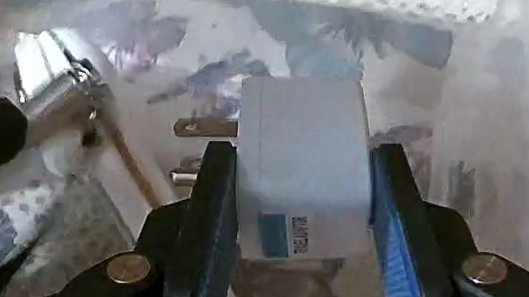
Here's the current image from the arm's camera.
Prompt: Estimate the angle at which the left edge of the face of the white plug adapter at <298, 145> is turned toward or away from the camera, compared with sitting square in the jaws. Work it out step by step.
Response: Normal (right, down, forward): x=-0.02, y=-0.63, z=-0.78
Line between the fingertips: x=1.00, y=0.01, z=-0.06
Result: toward by 1 degree

